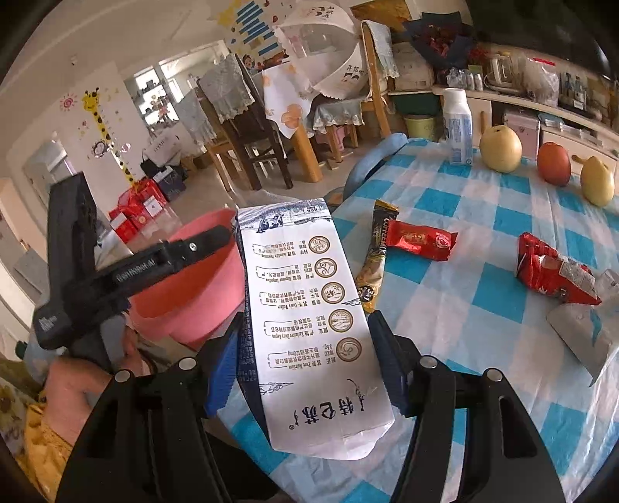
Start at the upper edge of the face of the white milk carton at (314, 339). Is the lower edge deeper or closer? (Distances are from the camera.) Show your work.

Normal (right, down, forward): (0.04, -0.52, -0.85)
Result: Closer.

